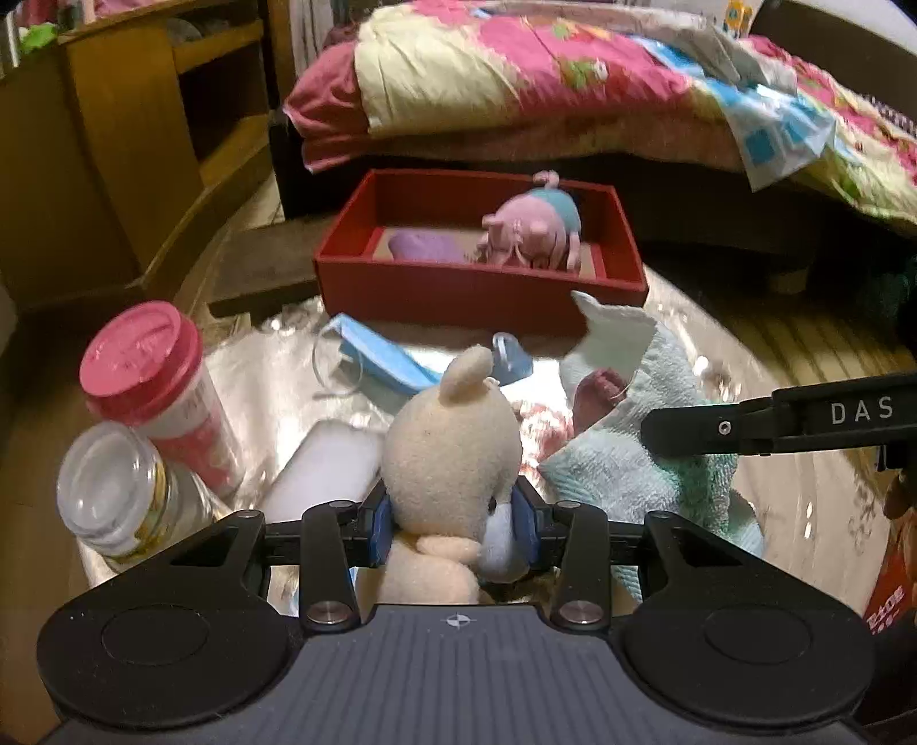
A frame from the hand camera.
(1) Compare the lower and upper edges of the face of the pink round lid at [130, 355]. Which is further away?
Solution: upper
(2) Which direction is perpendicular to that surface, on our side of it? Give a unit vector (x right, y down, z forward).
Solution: x=0.07, y=-0.64, z=-0.76
